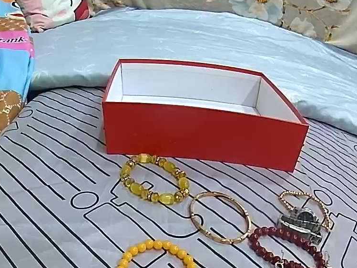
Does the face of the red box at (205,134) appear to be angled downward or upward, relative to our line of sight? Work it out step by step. Normal (right, down, forward): [0.04, 0.50, -0.86]
Result: Down.
